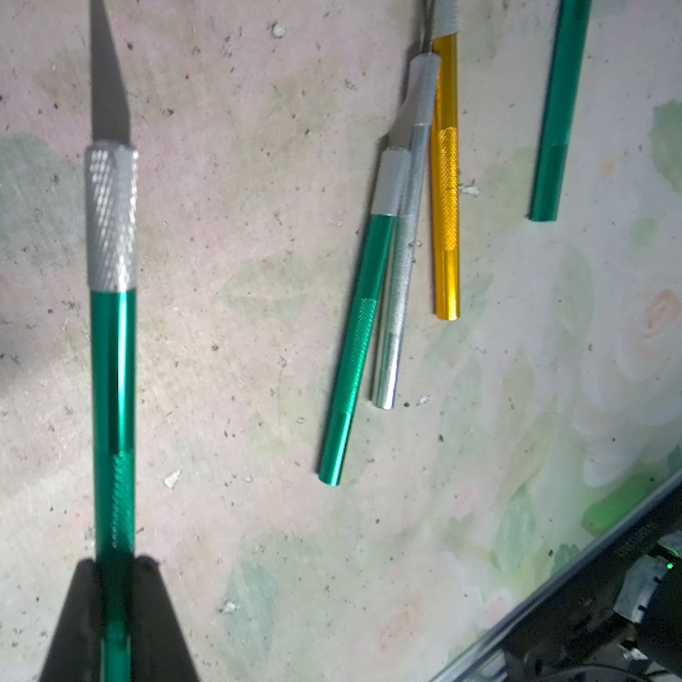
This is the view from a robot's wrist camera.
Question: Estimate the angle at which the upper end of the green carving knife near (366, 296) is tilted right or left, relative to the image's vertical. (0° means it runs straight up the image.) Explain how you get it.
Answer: Ends: upper (409, 93); lower (326, 484)
Result: 12 degrees right.

